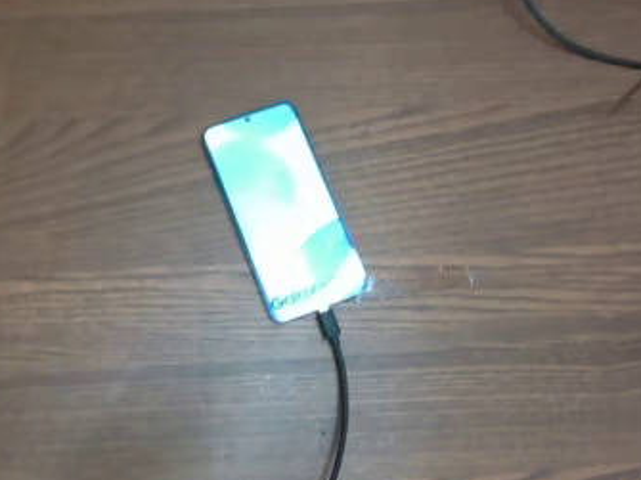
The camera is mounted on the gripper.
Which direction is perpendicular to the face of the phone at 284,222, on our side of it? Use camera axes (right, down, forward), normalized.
[0.17, -0.27, -0.95]
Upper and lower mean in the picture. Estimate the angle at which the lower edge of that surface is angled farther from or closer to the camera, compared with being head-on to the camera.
Closer by 18 deg
